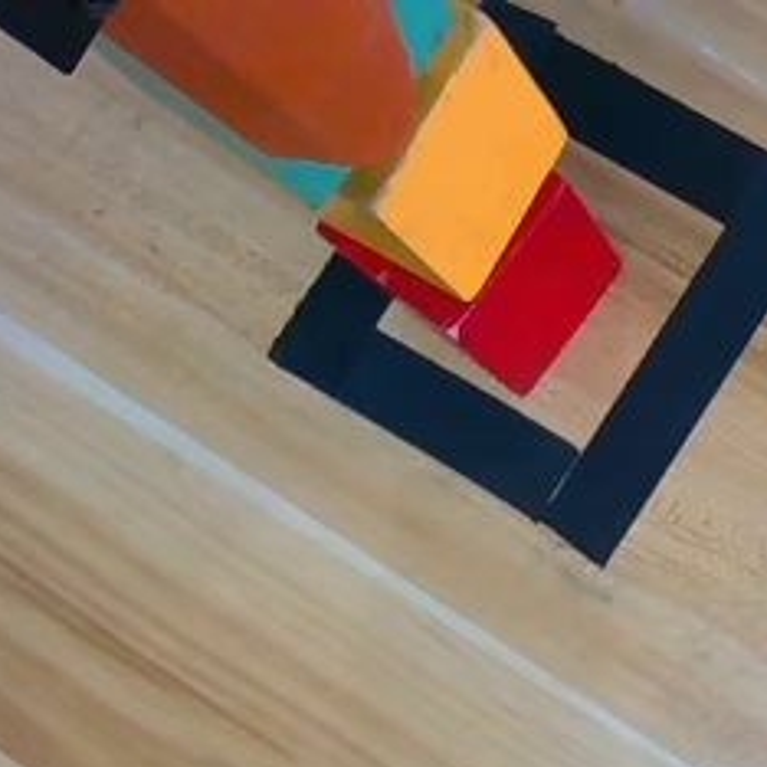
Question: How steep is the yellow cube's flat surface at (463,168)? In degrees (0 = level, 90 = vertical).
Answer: 84°.

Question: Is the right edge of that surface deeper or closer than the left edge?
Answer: Deeper.

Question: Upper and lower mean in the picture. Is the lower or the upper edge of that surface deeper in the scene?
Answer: Lower.

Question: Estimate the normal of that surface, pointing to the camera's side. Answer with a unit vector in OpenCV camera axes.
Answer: x=0.66, y=0.42, z=-0.63

